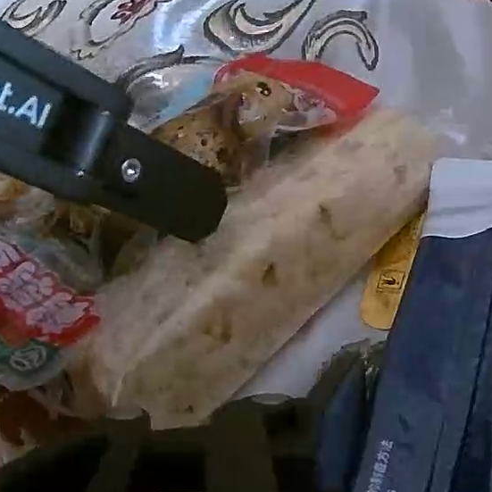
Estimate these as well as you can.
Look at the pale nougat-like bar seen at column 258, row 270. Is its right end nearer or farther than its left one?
farther
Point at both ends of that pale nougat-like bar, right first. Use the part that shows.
column 426, row 126 and column 96, row 418
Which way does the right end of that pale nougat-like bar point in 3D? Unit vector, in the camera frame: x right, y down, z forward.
(0.70, -0.58, 0.42)
